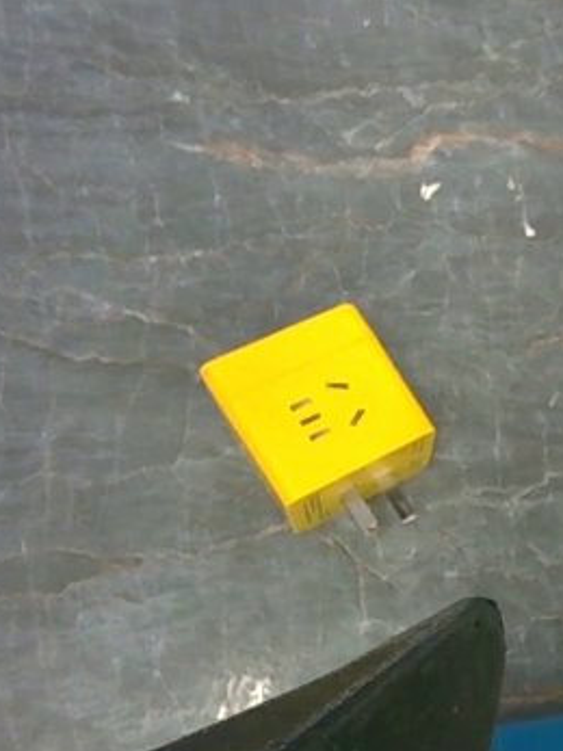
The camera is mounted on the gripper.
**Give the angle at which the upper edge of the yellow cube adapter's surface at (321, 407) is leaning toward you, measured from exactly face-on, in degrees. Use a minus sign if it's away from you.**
-17

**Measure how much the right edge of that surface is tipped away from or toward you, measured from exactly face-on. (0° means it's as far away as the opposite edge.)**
3 degrees toward

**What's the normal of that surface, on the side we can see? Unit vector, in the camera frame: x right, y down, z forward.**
(-0.08, -0.32, -0.94)

